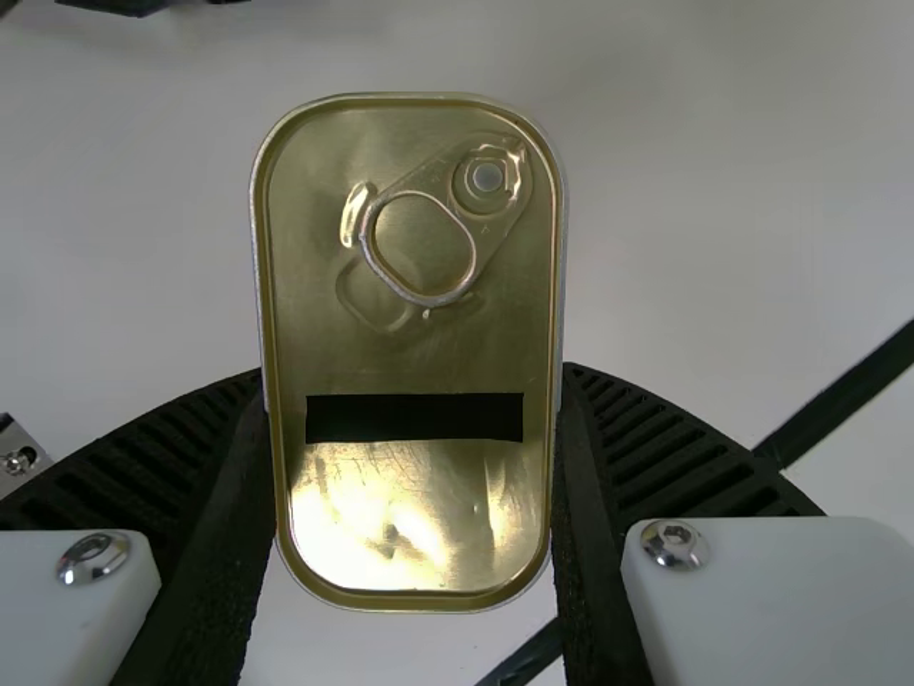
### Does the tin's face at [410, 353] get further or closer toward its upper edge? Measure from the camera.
Closer

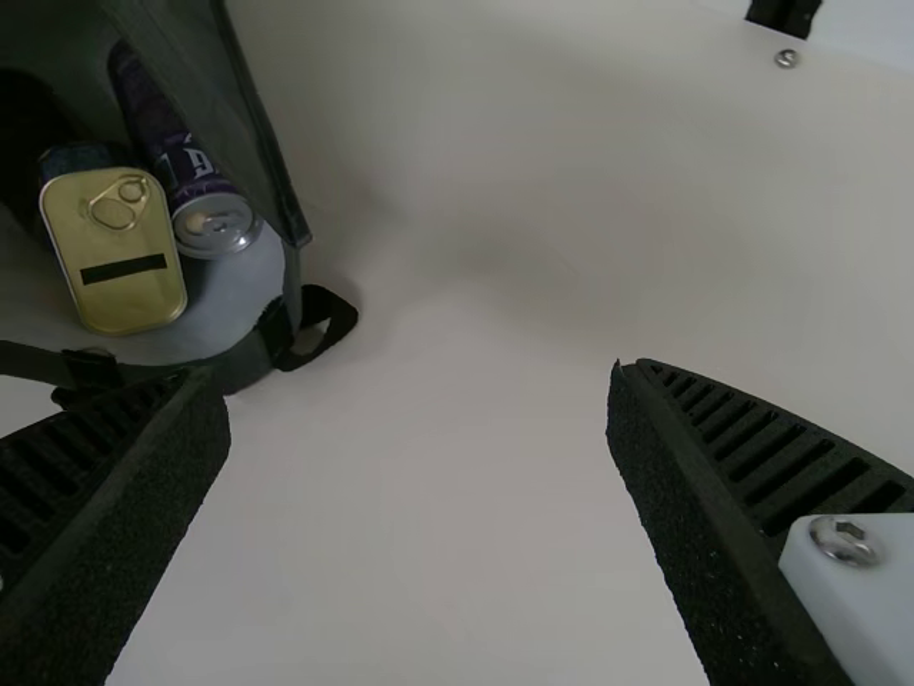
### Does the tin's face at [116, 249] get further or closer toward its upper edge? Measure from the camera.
Closer

